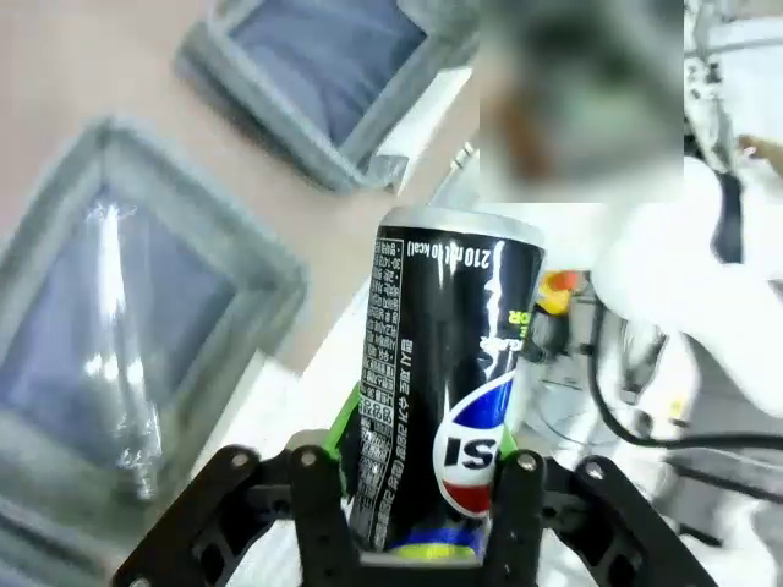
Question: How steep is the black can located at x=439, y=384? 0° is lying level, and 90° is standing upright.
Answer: 6°

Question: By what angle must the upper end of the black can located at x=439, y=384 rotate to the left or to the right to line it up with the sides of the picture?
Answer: turn it 9° to the left

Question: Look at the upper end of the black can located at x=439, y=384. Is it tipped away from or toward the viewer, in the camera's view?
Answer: toward the viewer

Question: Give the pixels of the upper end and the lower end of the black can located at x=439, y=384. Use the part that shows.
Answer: x=463, y=211 and x=408, y=557

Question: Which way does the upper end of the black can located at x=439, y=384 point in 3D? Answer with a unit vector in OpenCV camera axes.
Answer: x=0.12, y=-0.99, z=-0.11

